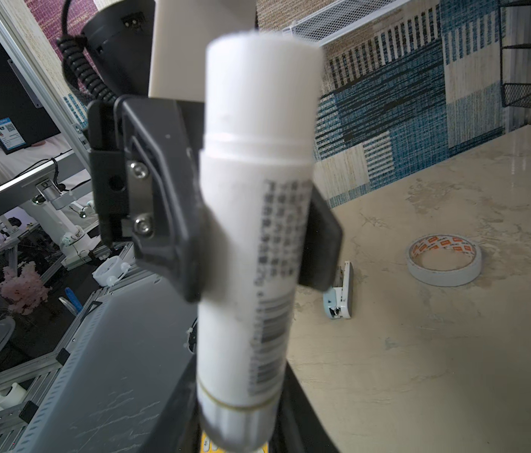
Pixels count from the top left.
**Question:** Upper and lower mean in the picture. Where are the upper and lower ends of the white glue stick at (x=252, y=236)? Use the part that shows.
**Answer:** (x=271, y=33) and (x=231, y=451)

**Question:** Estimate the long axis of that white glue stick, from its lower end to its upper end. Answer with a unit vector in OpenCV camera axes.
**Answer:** (0.11, -0.96, -0.25)

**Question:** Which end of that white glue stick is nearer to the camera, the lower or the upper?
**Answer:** The upper end.

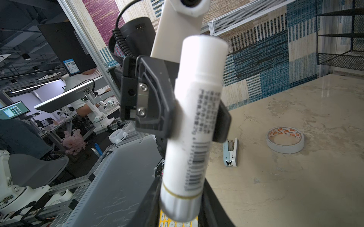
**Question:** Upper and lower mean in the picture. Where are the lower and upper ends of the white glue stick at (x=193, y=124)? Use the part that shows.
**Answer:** (x=176, y=221) and (x=208, y=35)

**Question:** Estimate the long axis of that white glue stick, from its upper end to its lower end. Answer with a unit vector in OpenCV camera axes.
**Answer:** (-0.17, 0.98, 0.12)

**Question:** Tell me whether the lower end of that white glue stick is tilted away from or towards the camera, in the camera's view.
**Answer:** Away from the camera.

